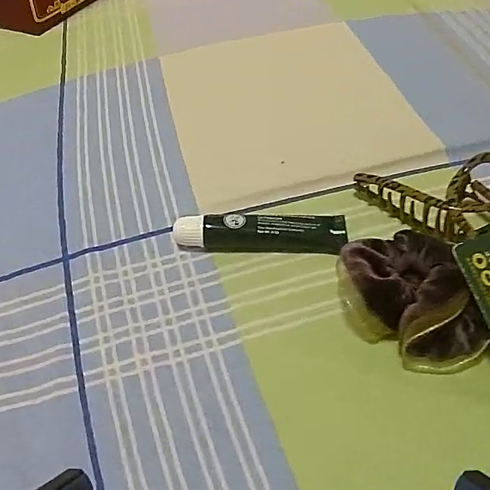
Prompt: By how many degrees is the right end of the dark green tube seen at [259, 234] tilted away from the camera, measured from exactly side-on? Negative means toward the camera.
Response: 1

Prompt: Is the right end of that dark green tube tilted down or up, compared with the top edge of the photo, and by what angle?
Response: 0°.

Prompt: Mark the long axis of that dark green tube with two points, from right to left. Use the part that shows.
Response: [347, 234] and [171, 235]

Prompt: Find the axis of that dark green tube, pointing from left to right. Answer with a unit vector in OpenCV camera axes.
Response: x=1.00, y=0.00, z=-0.01

